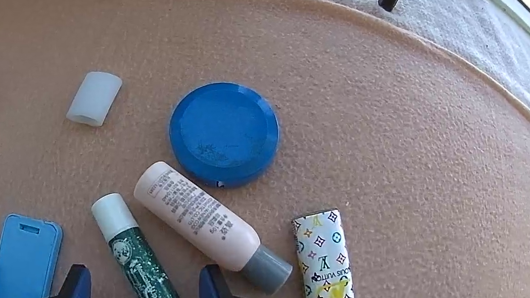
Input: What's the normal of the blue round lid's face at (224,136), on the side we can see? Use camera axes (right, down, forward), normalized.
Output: x=0.14, y=-0.37, z=-0.92
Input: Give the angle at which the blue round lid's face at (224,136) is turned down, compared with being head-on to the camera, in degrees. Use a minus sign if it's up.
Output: -24
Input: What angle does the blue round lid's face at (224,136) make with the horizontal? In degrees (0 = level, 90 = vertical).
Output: 2 degrees
